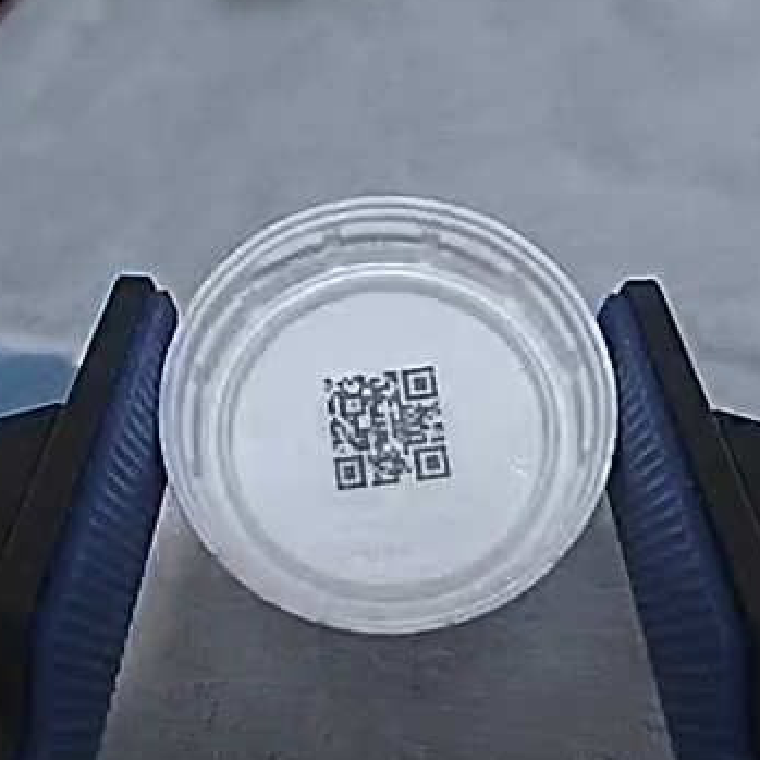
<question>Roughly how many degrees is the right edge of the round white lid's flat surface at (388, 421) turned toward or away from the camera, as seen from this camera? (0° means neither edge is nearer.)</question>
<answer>toward the camera by 4°</answer>
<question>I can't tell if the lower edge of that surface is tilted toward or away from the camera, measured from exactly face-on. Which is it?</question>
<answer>toward the camera</answer>
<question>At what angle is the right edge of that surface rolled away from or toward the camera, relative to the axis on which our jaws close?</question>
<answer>toward the camera by 4°</answer>
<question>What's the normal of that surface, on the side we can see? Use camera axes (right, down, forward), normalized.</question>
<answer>[-0.07, -0.24, -0.97]</answer>
